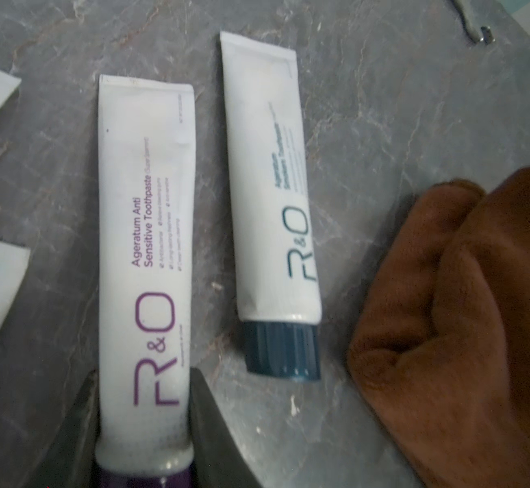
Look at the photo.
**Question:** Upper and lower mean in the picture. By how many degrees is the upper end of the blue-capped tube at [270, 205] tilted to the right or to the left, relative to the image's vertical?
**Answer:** 4° left

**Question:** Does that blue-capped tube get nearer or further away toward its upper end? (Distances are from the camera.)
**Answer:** Further away

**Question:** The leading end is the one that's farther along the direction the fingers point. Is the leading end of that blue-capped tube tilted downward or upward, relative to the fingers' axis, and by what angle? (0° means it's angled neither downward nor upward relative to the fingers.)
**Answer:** 45° up

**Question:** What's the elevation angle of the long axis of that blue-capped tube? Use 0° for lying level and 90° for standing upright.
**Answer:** 4°

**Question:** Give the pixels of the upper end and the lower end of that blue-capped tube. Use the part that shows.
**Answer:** [255, 18] and [283, 379]

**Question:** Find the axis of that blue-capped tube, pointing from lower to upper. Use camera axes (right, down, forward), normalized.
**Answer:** x=-0.06, y=-0.95, z=0.30

